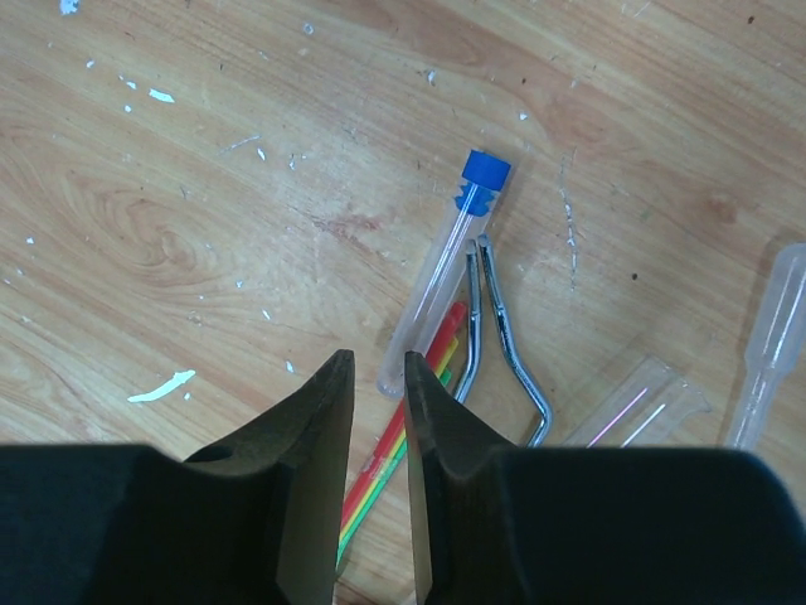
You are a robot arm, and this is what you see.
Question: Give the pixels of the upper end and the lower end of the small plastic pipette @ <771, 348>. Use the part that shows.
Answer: <801, 243> and <743, 451>

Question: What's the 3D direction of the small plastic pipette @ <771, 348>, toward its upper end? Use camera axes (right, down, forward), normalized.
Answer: x=0.03, y=-0.95, z=-0.31

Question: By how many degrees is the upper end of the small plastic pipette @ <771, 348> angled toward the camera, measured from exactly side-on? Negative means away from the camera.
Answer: 18

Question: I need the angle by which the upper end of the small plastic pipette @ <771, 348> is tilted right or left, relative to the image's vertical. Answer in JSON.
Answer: {"direction": "right", "degrees": 15}

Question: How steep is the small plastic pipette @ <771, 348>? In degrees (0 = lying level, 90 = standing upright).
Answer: 1°

